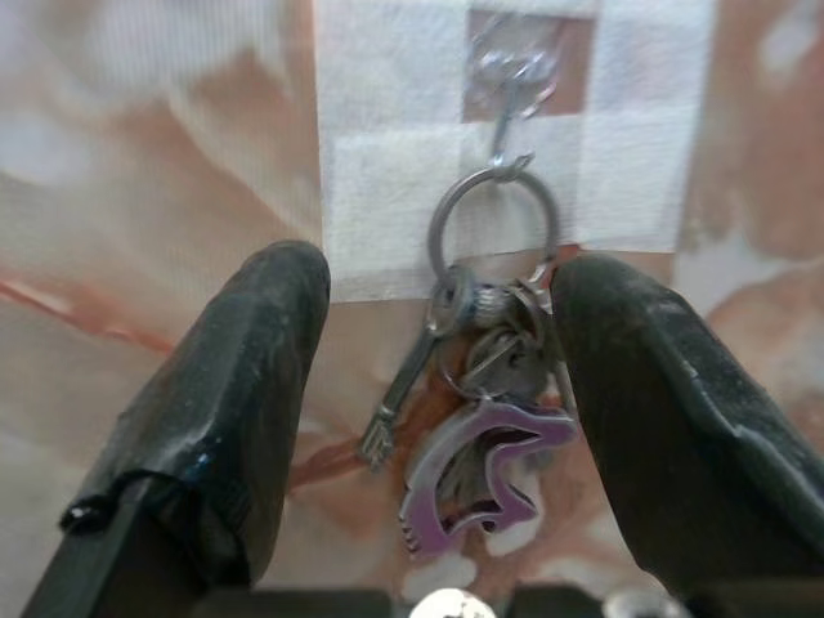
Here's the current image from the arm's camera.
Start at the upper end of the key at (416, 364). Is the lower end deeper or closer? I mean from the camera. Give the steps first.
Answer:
Ends: lower (359, 462); upper (470, 270)
Axis, upper to lower (right, down, forward): (-0.46, 0.83, 0.32)
Result: Deeper.
